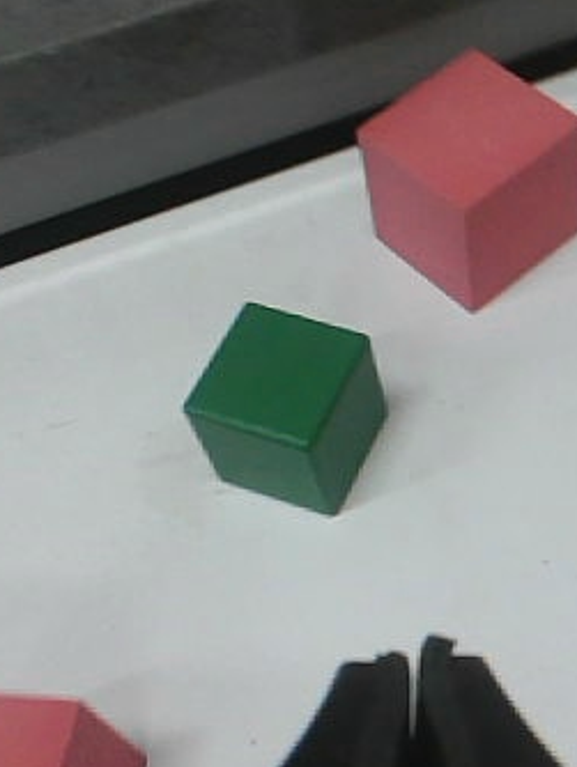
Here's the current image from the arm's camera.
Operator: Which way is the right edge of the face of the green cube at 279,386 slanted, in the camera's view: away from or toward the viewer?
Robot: Toward.
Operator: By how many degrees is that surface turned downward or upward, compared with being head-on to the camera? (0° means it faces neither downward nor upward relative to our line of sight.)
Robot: 33 degrees up.
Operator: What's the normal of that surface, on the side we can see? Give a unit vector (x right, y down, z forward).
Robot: [-0.21, -0.53, -0.82]
